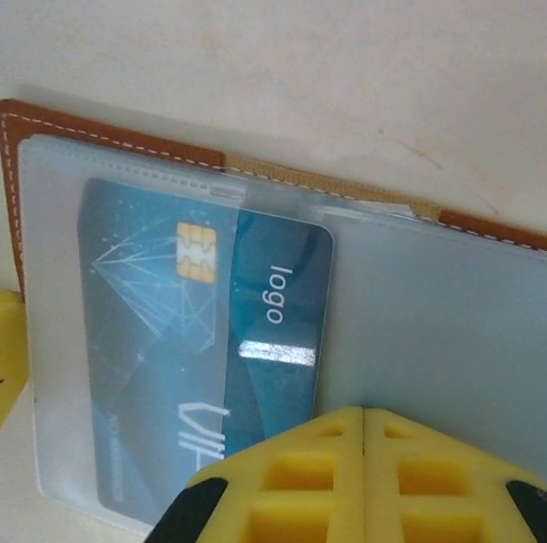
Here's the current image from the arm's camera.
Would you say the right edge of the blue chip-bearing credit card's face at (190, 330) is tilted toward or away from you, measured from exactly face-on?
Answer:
toward
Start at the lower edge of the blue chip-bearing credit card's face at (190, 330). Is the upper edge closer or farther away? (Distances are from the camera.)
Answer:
closer
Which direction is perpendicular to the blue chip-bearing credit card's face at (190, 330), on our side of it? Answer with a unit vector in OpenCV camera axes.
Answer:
[-0.42, 0.26, -0.87]
